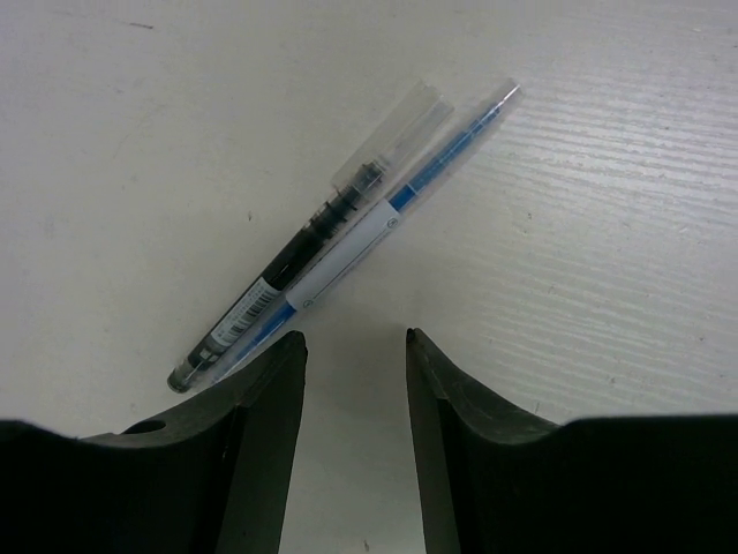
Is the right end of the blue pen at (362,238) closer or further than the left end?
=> closer
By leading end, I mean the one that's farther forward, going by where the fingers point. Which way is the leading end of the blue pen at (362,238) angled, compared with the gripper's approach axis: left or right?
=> right
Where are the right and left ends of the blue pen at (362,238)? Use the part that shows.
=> (520,88) and (210,382)
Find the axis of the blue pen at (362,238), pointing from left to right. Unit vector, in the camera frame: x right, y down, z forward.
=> [0.72, -0.67, -0.19]
